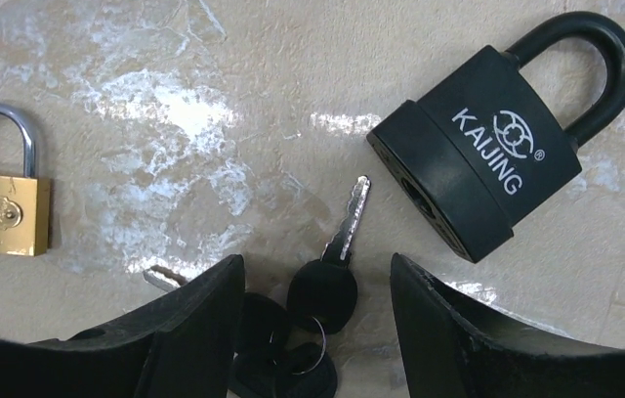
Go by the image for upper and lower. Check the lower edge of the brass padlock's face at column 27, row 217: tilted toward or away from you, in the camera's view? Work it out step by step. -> Normal (right, down, forward): x=0.09, y=0.08, z=-0.99
Result: away from me
